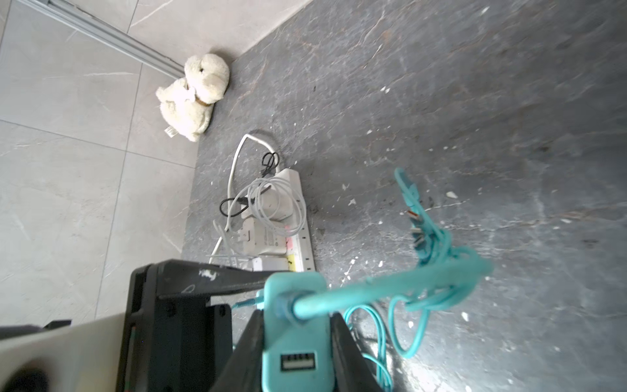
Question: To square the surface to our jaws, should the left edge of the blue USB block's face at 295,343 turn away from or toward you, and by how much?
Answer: 0 degrees.

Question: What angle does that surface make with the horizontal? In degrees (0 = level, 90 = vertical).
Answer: 44 degrees.

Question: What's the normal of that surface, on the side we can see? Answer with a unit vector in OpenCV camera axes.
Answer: [0.06, -0.26, -0.96]

